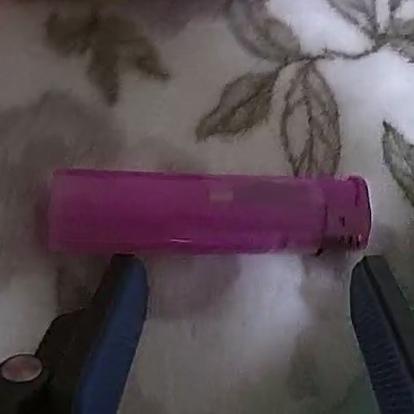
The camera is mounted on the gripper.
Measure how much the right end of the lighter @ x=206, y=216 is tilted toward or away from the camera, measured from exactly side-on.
10 degrees away from the camera.
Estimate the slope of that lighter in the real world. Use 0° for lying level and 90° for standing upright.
3 degrees.
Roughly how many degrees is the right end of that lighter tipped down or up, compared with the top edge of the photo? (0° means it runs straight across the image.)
1 degree down.
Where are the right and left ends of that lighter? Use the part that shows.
x=371, y=217 and x=42, y=210
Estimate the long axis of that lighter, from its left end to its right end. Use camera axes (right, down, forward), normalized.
(0.99, 0.02, 0.15)
